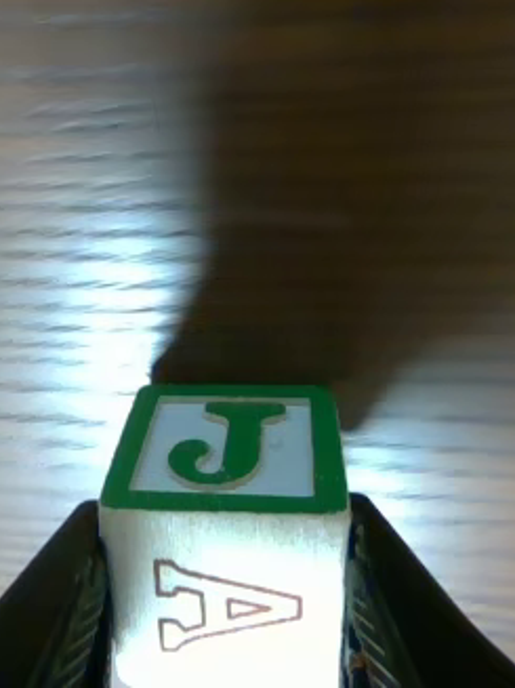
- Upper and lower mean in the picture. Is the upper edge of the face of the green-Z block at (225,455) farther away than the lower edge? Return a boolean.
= True
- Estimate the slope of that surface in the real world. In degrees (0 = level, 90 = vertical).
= 84°.
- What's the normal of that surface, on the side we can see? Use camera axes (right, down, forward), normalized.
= [0.01, -0.84, -0.54]
